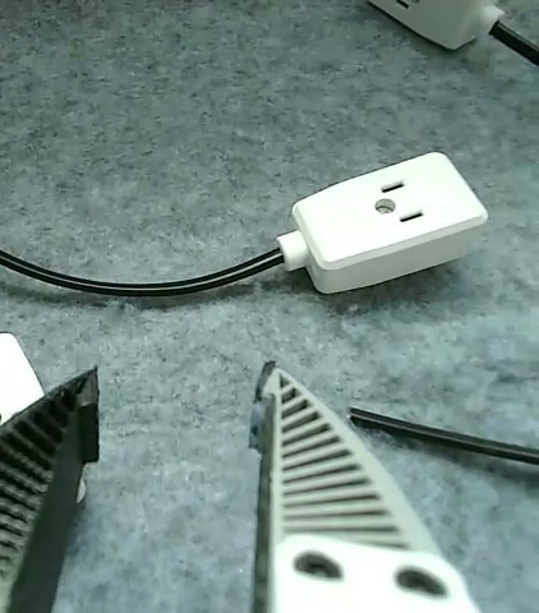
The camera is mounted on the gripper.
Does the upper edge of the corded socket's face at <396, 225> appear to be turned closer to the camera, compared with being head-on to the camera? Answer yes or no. no
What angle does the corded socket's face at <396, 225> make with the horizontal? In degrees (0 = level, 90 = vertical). 10°
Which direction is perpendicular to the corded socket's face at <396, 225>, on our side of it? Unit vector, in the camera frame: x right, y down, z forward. (-0.03, -0.48, -0.88)
